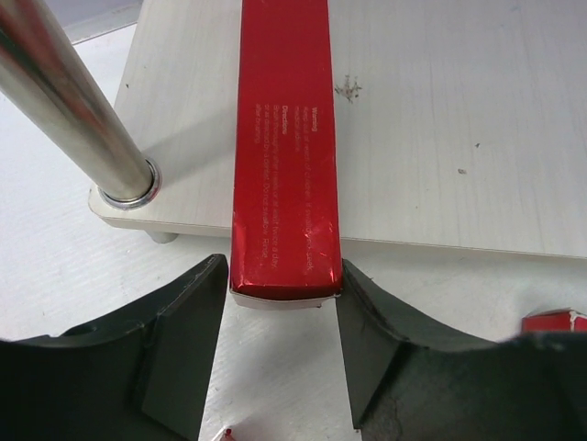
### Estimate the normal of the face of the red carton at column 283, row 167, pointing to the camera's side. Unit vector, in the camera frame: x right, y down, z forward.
[0.06, -0.29, -0.95]

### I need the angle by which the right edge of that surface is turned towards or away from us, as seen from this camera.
away by 2 deg

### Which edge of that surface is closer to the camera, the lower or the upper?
lower

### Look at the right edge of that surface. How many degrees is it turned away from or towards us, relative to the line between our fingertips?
away by 4 deg

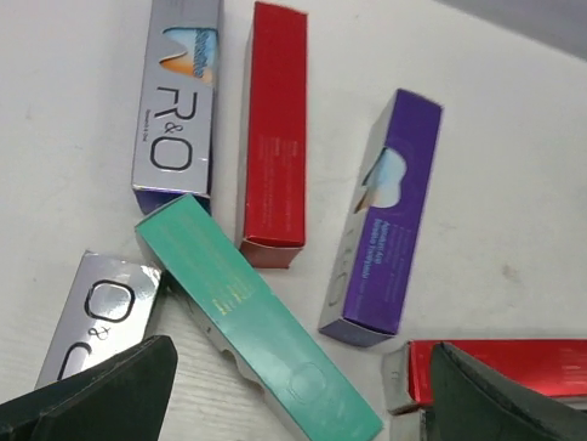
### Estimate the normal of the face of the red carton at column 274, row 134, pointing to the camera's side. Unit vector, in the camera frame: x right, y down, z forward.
[0.21, -0.41, -0.89]

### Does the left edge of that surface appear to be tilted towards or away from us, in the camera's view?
towards

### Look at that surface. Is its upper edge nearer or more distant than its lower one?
more distant

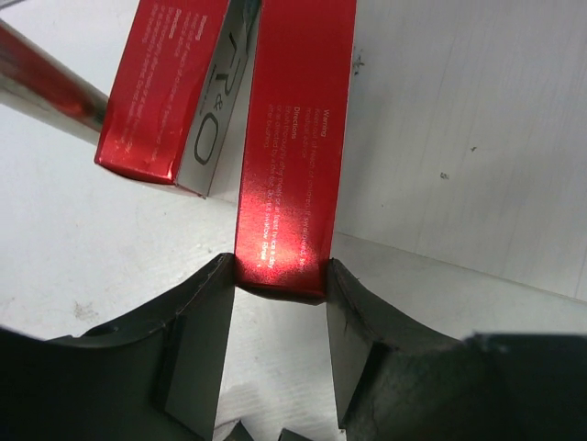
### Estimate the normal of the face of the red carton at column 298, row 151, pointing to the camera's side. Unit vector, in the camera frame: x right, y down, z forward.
[-0.08, -0.06, -1.00]

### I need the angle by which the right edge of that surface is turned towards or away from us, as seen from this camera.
towards by 4 deg

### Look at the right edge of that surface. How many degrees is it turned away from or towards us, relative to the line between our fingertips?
towards by 4 deg

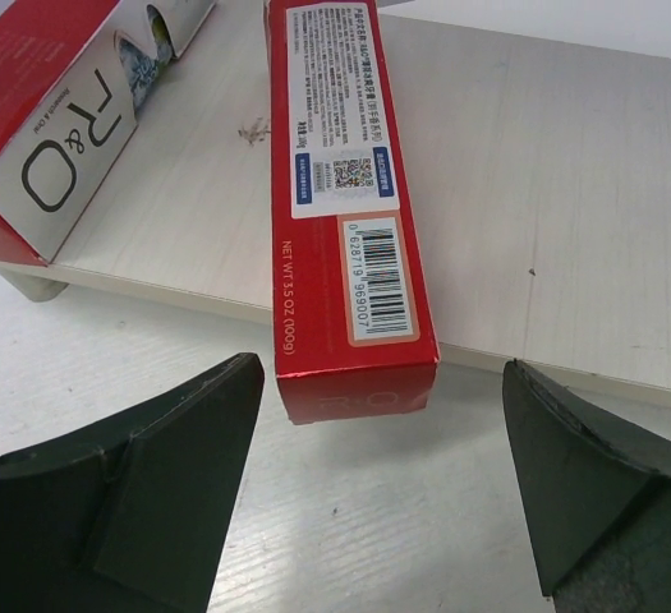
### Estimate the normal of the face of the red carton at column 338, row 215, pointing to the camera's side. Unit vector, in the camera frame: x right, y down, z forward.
[-0.10, -0.49, -0.87]

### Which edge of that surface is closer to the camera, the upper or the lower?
lower

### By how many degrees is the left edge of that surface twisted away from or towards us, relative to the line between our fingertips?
towards by 1 deg

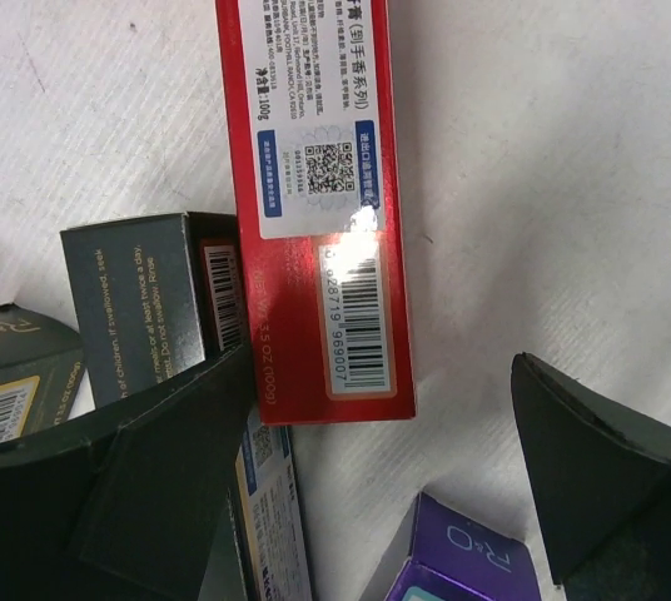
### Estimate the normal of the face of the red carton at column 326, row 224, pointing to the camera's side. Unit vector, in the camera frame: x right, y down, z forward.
[-0.22, 0.12, -0.97]

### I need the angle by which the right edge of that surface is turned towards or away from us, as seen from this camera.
towards by 14 deg

